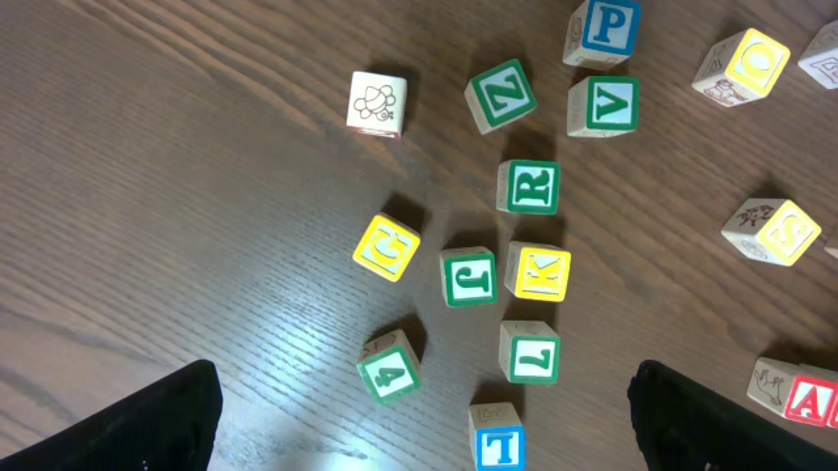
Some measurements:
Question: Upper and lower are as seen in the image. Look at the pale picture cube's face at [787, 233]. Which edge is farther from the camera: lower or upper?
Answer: the lower edge

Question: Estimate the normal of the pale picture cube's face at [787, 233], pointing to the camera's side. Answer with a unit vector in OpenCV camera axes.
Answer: [0.03, 0.11, -0.99]

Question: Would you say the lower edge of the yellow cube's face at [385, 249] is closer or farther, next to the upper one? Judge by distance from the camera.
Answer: farther

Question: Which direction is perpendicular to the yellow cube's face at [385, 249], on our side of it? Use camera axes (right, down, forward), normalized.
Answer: [0.04, 0.13, -0.99]

